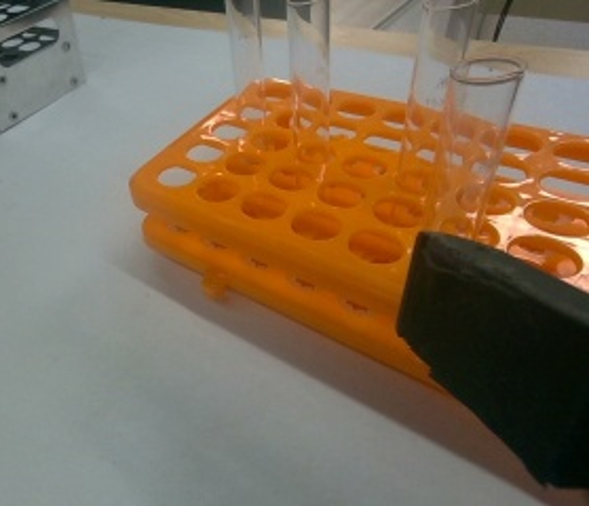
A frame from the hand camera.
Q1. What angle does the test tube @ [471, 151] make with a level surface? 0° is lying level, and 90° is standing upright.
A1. 81°

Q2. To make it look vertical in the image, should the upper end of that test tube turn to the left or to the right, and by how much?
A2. turn it 12° to the left

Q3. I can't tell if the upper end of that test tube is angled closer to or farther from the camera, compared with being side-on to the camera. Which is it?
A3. closer to the camera

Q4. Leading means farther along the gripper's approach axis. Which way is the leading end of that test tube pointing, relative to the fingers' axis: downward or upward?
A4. downward

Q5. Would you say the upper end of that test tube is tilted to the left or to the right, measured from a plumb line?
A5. to the left

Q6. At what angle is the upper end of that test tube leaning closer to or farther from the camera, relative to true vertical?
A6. 3° closer to the camera

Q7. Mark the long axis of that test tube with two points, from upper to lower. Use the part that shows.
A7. [491, 56] and [454, 236]

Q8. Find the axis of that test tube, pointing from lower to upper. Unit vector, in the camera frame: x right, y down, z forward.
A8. (-0.07, -0.71, -0.70)

